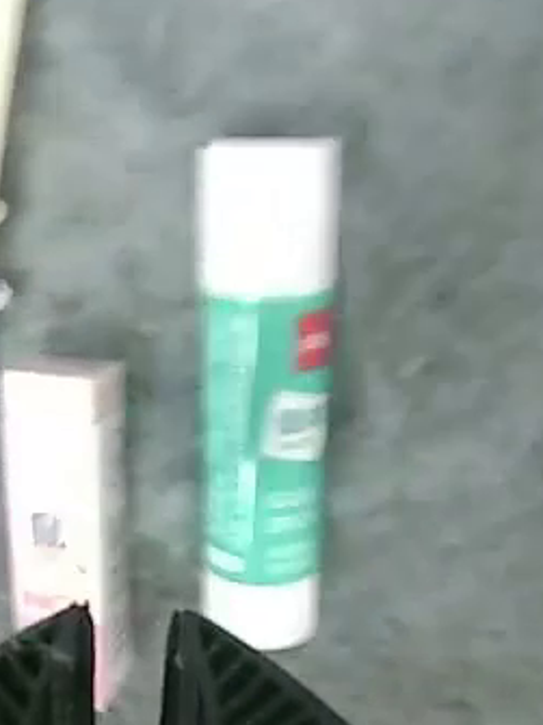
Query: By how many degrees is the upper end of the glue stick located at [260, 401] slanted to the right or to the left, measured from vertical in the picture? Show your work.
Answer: Ends: upper [266, 139]; lower [255, 649]
Result: Right by 1 deg.
